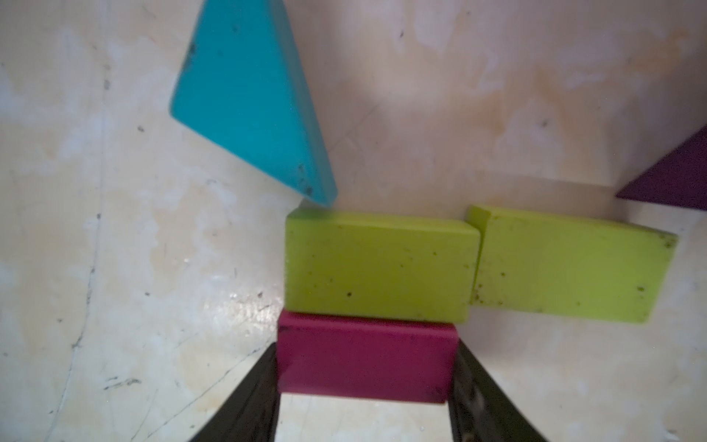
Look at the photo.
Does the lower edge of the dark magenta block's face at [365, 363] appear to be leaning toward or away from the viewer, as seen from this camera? Away.
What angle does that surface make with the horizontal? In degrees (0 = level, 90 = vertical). 1°.
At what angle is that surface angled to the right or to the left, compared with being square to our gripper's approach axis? Right by 1°.
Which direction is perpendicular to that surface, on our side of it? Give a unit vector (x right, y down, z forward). (0.00, 0.23, -0.97)
